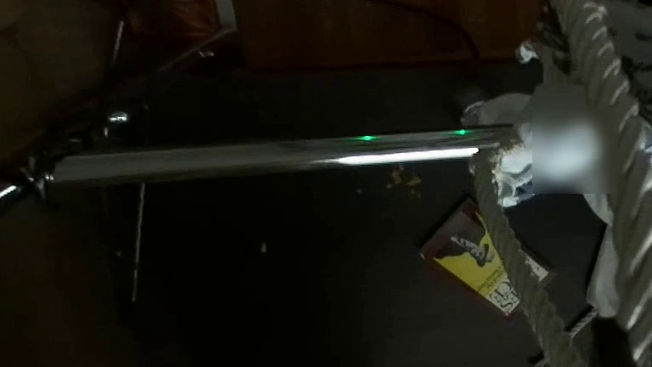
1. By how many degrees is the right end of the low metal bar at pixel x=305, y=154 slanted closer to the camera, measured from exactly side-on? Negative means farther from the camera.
5
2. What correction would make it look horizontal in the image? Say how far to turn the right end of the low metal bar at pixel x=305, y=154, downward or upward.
Turn it down by 4 degrees
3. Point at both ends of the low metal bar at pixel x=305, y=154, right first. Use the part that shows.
x=513, y=138 and x=50, y=173
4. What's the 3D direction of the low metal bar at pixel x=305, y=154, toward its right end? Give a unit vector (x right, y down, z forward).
[0.99, -0.12, -0.05]
